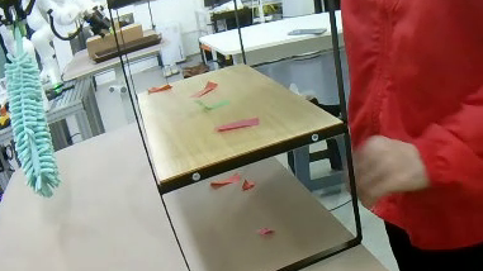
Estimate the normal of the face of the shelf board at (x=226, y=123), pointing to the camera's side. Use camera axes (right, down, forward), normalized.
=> (-0.21, -0.91, -0.36)
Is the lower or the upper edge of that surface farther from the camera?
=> upper
